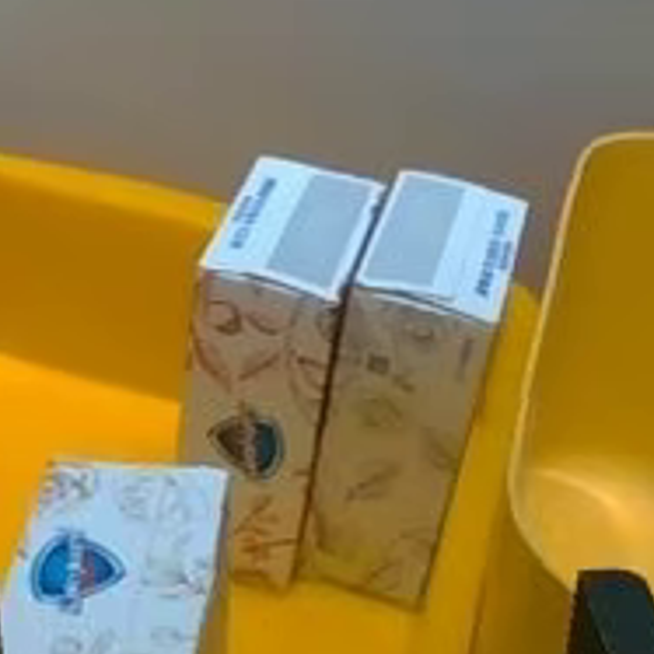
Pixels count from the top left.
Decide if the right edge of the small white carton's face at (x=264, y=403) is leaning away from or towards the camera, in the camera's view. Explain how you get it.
Normal (right, down, forward): [-0.23, 0.53, -0.82]
Result: towards the camera
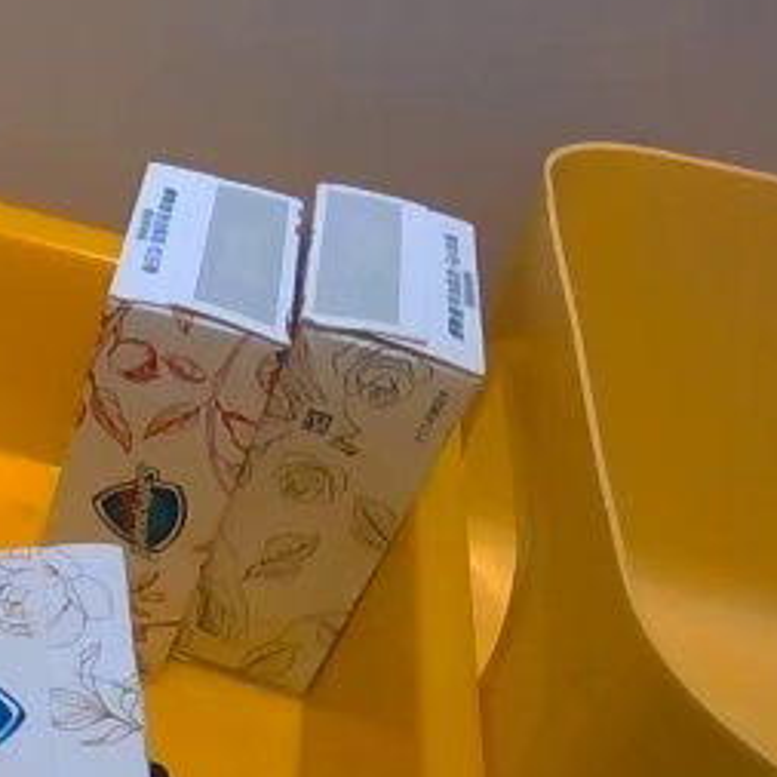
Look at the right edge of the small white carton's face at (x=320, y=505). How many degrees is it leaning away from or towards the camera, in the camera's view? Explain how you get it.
Normal (right, down, forward): [0.00, 0.56, -0.83]
Result: towards the camera by 3°
